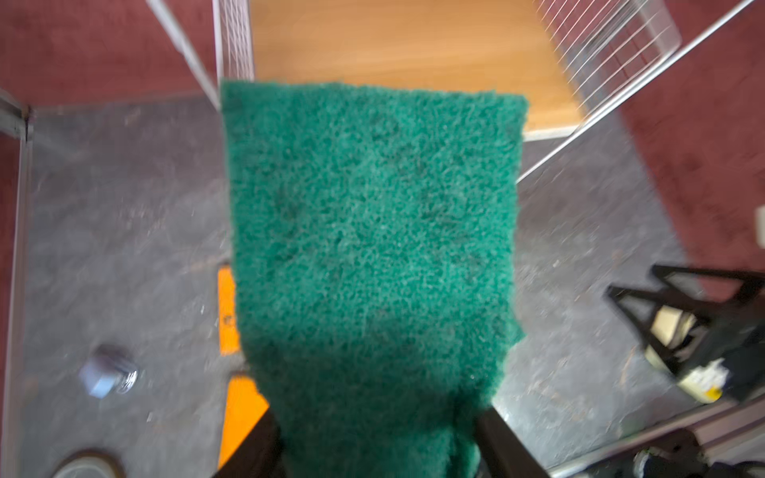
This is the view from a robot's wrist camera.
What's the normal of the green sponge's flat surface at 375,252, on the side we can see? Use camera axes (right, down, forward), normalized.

[0.11, 0.18, -0.98]

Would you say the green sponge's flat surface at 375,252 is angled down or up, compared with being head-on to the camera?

Down

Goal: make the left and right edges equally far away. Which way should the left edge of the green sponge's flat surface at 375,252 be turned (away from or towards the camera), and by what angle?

Turn it 5 deg away from the camera

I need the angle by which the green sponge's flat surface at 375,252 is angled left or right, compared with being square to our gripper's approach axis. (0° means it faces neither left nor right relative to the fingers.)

5 deg right

